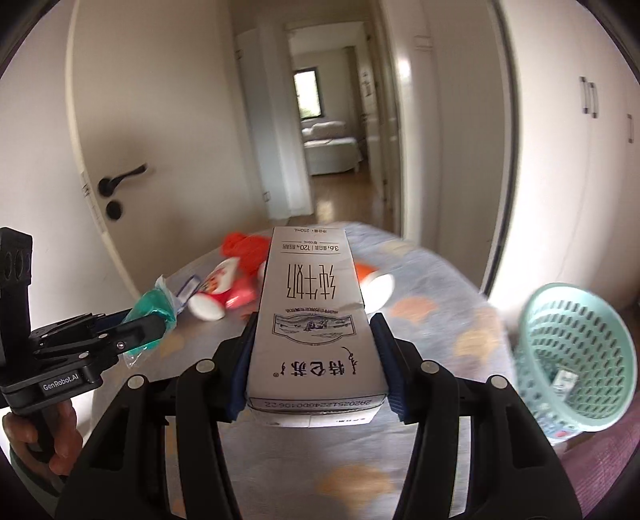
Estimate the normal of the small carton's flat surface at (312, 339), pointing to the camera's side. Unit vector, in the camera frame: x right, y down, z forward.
[0.08, -0.82, -0.56]
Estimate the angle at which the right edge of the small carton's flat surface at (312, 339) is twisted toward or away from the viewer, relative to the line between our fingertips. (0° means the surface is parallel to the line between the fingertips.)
away from the viewer by 4 degrees
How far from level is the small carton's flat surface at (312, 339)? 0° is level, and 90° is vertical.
14 degrees
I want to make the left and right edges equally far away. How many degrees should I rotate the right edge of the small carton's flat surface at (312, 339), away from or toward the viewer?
turn it toward the viewer by 4 degrees
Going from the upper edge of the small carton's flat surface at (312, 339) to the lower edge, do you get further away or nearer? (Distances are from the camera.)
nearer
